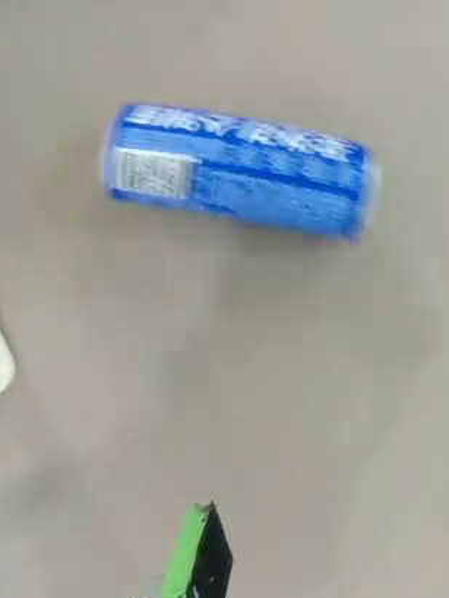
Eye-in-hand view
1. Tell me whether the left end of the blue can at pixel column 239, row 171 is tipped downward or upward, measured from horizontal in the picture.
Up.
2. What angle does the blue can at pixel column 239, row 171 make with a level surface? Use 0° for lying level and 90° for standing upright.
1°.
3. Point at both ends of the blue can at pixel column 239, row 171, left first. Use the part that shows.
column 106, row 144 and column 371, row 206
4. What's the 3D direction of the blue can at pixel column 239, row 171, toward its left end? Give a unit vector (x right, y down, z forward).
(-0.98, -0.21, -0.01)
